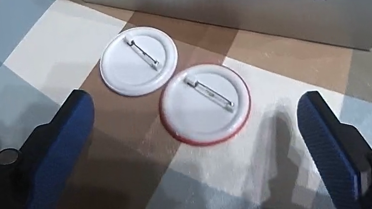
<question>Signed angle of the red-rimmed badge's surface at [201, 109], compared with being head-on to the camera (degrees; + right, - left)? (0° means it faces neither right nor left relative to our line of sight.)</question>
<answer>-4</answer>
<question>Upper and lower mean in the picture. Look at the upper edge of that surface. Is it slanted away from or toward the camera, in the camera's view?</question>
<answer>away</answer>
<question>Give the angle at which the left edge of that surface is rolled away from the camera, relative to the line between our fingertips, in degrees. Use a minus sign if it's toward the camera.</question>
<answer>5</answer>
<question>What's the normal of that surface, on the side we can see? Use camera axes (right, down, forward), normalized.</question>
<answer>x=-0.11, y=-0.40, z=-0.91</answer>
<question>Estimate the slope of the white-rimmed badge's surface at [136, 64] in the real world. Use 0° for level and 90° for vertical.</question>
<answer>1°</answer>
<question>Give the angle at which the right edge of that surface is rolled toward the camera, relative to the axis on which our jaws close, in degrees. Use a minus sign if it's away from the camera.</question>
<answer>7</answer>
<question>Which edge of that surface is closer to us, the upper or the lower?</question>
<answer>lower</answer>
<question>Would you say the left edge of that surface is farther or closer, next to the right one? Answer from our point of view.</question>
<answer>farther</answer>
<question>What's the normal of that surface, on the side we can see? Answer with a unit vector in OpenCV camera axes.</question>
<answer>x=-0.14, y=-0.41, z=-0.90</answer>
